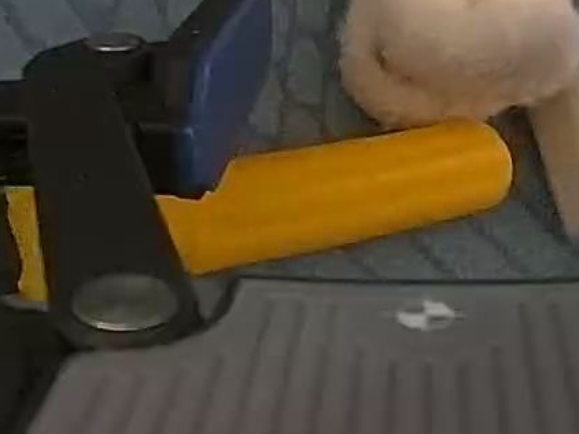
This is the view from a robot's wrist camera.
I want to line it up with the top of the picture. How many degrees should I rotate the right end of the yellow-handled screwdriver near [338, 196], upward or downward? Turn it down by 13°.
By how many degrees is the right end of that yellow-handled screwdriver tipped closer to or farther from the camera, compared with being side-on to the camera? Farther by 22°.
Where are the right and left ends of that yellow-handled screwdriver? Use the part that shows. [510, 153] and [166, 231]
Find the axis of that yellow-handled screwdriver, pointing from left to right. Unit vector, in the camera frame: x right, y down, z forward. [0.92, -0.22, 0.32]
